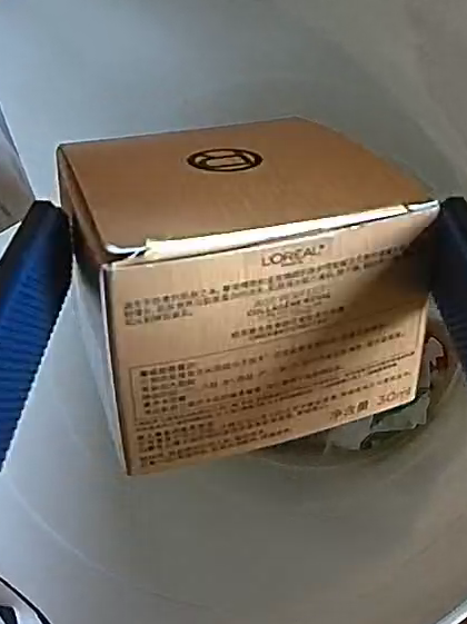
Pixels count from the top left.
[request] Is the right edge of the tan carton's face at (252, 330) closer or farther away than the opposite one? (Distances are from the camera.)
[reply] Farther away
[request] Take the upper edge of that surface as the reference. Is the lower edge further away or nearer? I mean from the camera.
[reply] Further away
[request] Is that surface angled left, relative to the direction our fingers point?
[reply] No
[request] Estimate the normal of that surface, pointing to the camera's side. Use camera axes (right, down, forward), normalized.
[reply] (0.30, 0.55, -0.78)
